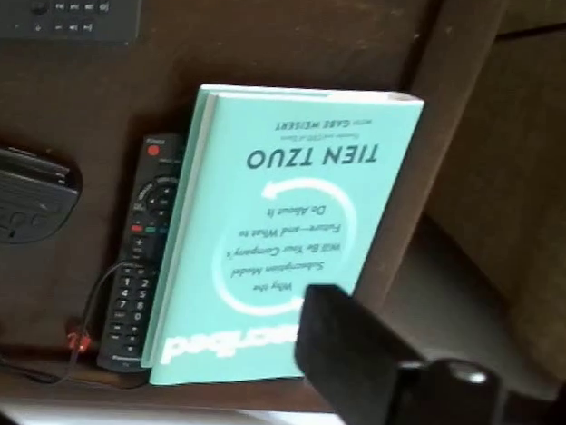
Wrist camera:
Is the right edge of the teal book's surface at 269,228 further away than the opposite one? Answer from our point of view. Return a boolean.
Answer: True
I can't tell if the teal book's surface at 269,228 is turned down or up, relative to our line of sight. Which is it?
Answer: Down
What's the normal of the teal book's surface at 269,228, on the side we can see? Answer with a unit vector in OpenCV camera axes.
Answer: (0.53, 0.42, -0.73)
